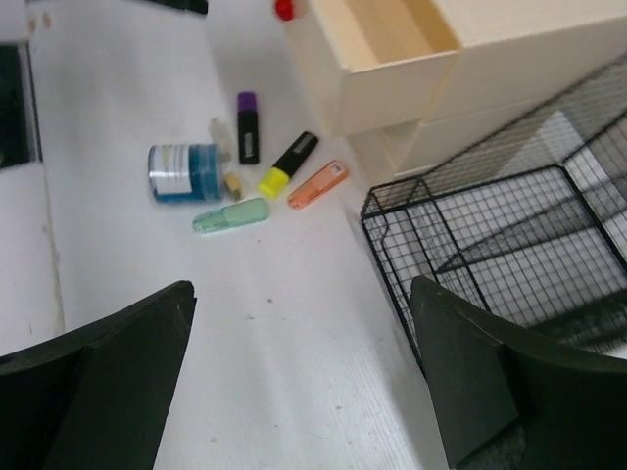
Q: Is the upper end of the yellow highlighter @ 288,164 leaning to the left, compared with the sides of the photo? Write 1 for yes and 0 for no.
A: 0
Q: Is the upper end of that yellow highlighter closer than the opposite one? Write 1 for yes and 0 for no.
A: 0
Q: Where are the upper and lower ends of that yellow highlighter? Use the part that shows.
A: 313,134 and 263,195
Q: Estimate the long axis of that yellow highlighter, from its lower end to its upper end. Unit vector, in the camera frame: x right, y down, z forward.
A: (0.53, -0.75, 0.39)
